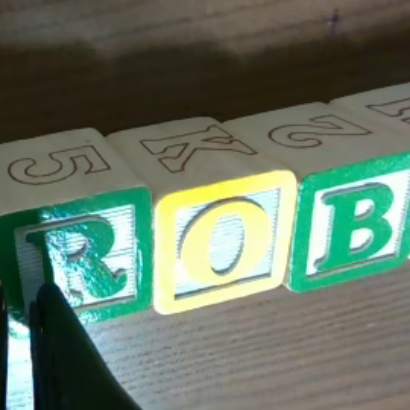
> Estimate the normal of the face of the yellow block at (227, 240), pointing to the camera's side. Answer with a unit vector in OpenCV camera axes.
[0.49, 0.46, -0.74]
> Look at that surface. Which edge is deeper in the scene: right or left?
The right edge
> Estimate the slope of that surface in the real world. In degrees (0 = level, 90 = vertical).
1 degree
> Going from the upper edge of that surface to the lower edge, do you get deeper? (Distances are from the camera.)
Yes
